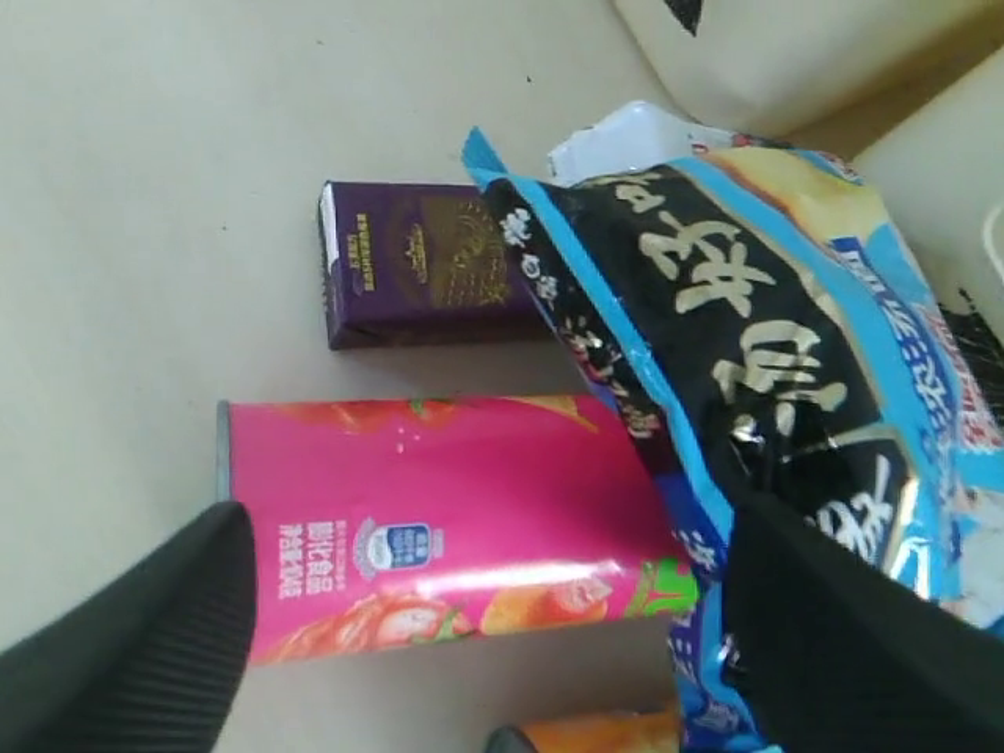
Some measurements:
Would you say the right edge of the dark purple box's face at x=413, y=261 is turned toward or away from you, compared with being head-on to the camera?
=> away from me
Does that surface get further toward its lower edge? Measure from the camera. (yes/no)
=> no
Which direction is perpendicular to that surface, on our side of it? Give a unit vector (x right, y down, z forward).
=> (0.31, -0.27, -0.91)
